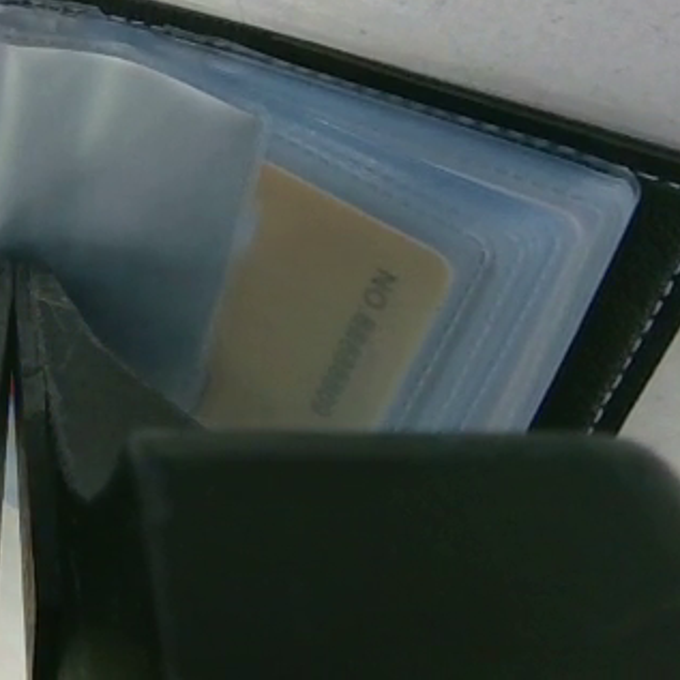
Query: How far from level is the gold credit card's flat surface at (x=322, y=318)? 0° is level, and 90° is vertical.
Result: 8 deg
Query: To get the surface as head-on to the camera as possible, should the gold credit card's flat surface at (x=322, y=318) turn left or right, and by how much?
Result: turn it right by 20 deg
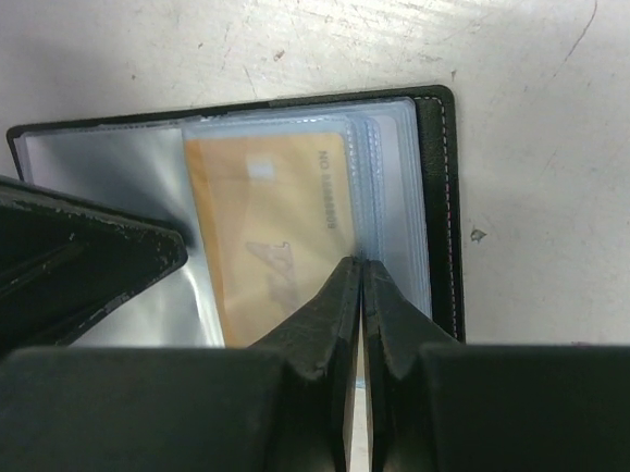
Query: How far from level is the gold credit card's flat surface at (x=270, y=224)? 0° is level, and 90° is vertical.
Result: 5 deg
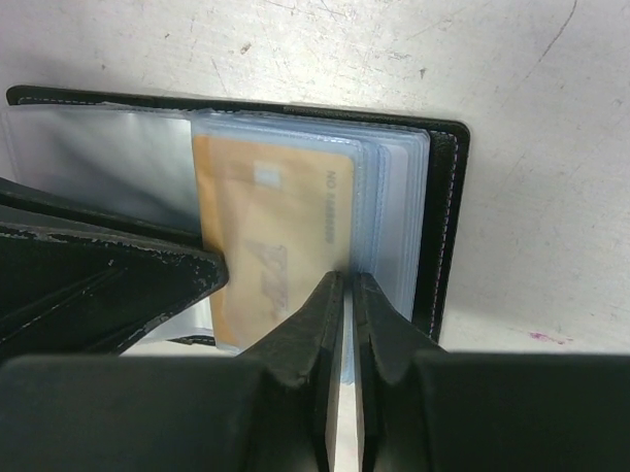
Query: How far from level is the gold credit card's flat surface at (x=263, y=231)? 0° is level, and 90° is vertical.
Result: 4 deg
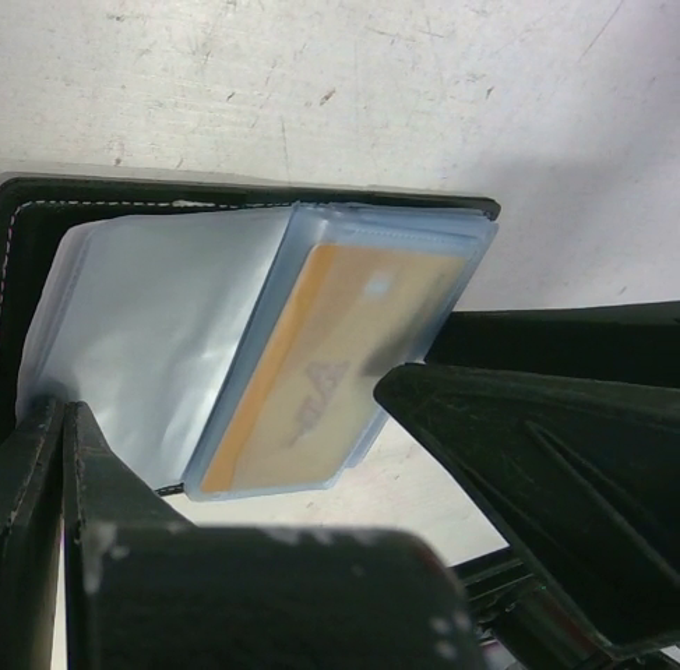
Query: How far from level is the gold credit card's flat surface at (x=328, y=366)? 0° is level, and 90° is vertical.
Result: 5 deg
